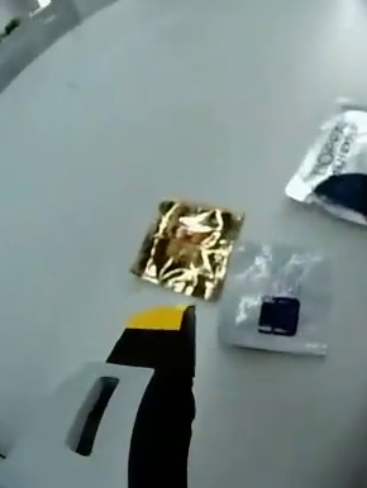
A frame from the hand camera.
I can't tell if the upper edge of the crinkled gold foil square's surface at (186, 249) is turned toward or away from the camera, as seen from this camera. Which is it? Away from the camera
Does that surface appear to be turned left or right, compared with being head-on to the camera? Left
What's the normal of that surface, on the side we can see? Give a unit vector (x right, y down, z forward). [-0.37, -0.36, -0.86]
